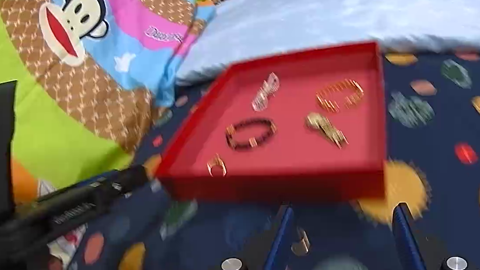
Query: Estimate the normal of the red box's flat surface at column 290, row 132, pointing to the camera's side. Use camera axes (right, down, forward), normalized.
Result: x=-0.40, y=-0.73, z=-0.56
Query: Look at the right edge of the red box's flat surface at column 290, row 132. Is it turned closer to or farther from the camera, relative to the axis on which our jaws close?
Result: closer
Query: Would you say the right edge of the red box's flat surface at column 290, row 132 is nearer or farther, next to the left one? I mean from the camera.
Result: nearer
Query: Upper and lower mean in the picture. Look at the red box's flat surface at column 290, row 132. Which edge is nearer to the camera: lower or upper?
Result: lower
